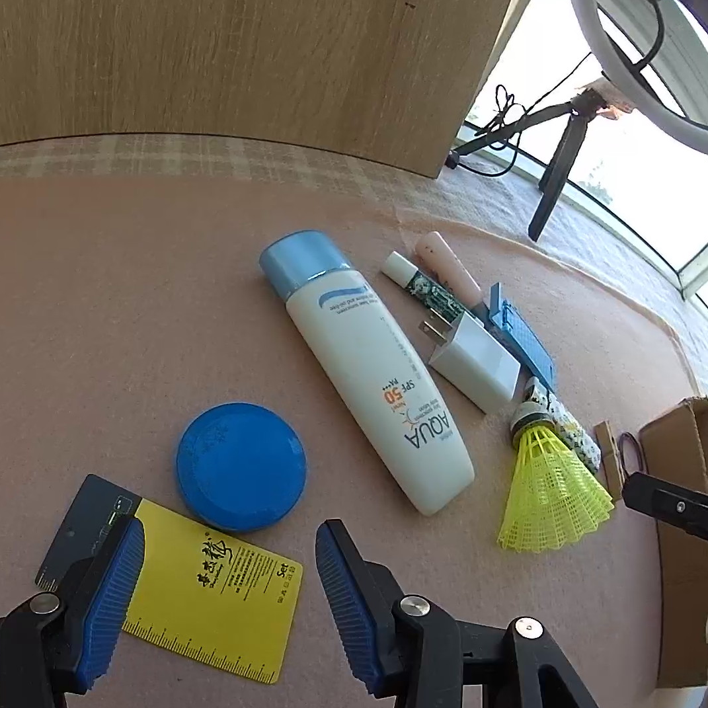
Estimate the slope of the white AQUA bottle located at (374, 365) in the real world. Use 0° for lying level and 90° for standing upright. 3°
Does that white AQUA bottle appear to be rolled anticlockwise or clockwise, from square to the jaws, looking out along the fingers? anticlockwise
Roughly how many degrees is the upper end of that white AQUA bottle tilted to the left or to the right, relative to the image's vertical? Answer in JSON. {"direction": "left", "degrees": 32}
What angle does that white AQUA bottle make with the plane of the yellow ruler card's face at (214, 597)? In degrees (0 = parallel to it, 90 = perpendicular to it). 2°
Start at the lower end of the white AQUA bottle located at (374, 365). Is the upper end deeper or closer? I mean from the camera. deeper
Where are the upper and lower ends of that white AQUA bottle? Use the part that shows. (283, 235) and (452, 502)
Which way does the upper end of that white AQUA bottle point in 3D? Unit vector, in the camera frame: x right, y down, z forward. (-0.53, -0.82, 0.20)
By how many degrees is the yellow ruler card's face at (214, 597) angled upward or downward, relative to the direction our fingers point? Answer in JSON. {"direction": "up", "degrees": 37}
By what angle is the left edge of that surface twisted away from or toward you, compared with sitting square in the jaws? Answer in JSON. {"direction": "toward", "degrees": 8}
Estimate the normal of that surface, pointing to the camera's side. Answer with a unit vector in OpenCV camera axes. (0.41, -0.50, -0.76)
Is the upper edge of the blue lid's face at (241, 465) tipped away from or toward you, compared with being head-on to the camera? away
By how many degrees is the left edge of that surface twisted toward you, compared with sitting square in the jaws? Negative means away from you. 8
